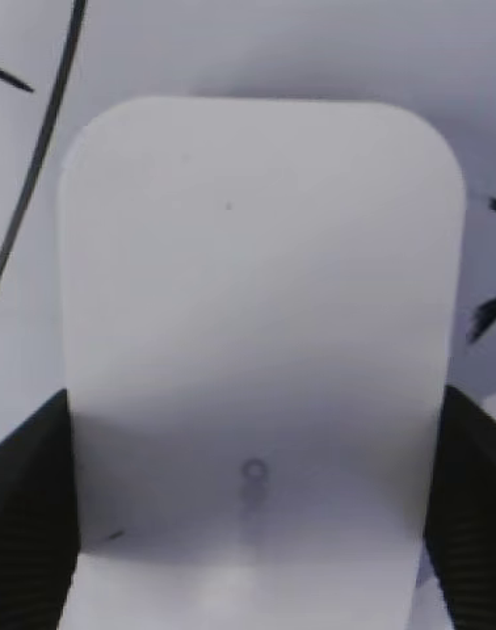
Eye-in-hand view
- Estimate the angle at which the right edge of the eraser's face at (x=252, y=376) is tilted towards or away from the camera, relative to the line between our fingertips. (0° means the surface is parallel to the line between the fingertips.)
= Towards the camera by 1 degree.
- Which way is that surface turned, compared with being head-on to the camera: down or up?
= Down.
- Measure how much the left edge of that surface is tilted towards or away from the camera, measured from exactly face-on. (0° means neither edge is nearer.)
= 0 degrees.
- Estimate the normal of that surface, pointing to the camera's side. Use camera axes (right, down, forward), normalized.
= [-0.01, 0.28, -0.96]
